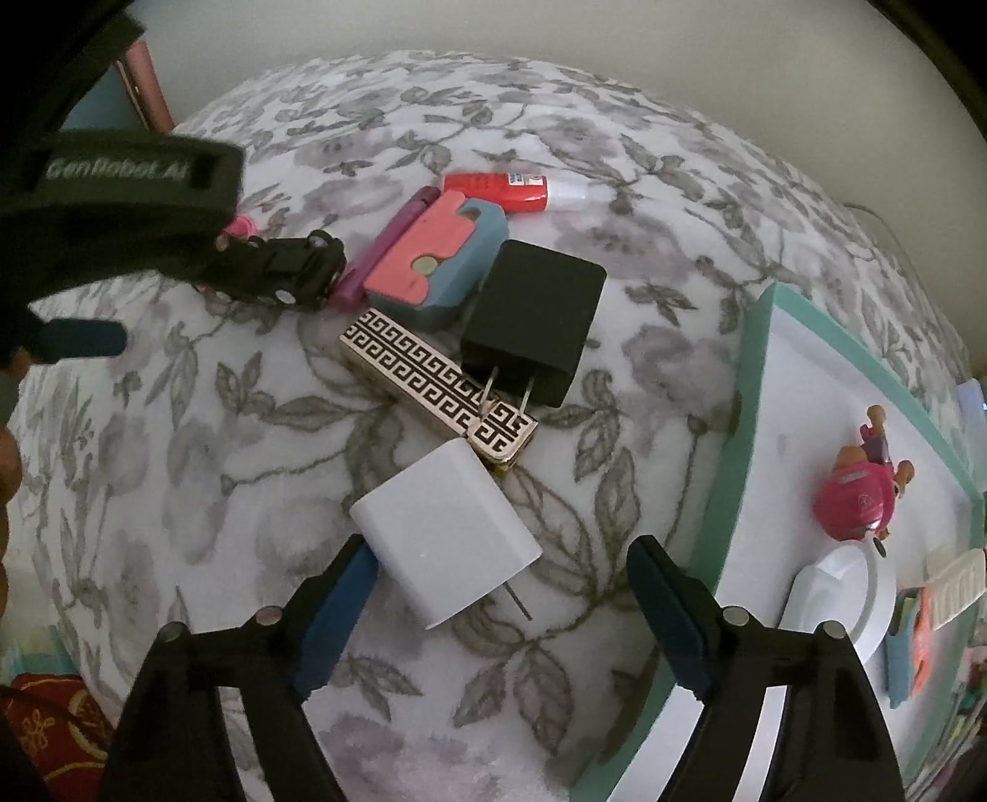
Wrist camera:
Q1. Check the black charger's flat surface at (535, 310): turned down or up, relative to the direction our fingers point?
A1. Up

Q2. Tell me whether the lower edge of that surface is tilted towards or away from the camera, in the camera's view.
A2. Towards the camera

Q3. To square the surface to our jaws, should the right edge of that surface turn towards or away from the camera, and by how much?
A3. Turn it 2° towards the camera

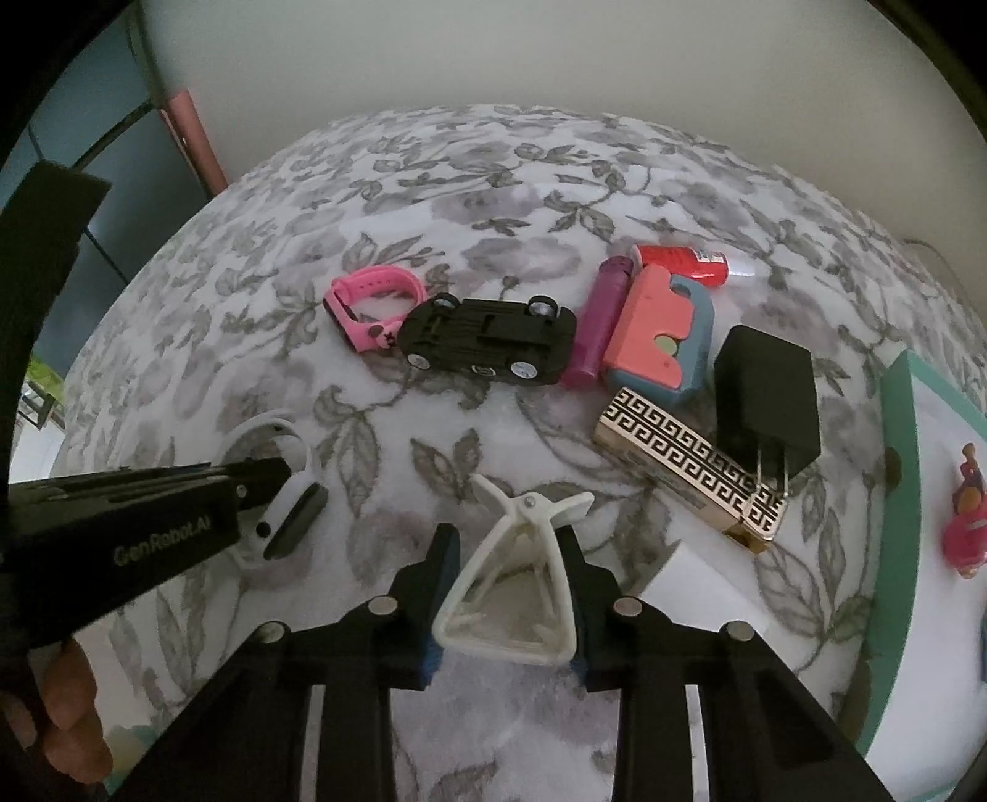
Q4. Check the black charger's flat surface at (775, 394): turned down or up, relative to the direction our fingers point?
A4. Up

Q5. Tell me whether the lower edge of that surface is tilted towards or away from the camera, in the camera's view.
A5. Towards the camera

